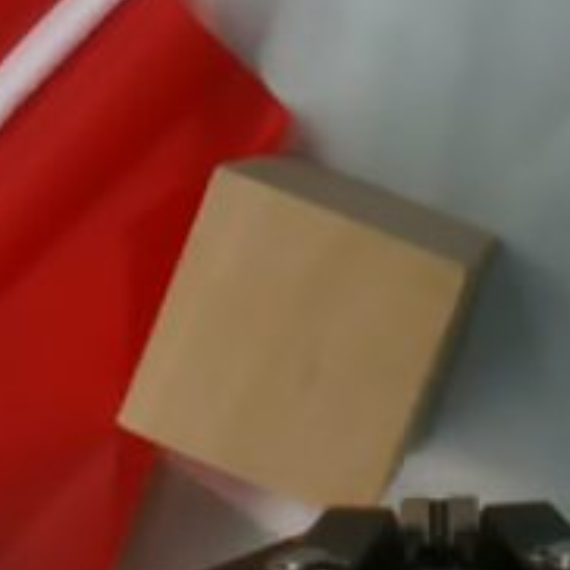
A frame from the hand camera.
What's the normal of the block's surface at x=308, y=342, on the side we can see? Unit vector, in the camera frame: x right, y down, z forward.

x=-0.19, y=0.15, z=-0.97

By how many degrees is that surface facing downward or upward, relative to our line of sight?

down by 11°

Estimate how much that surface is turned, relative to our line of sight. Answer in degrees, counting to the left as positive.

10

